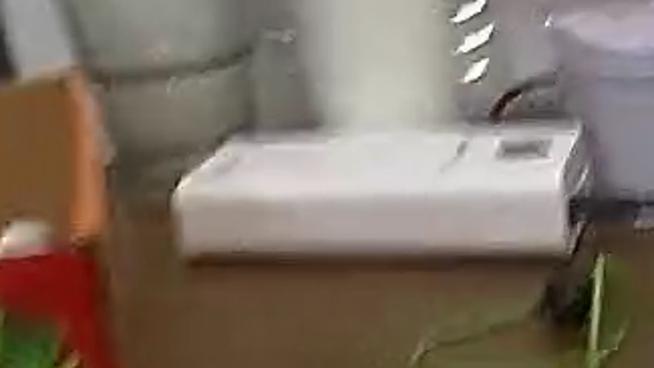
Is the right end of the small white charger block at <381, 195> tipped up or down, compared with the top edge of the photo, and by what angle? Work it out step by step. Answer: Ends: right <589, 191>; left <172, 204>
Result: 2 degrees up
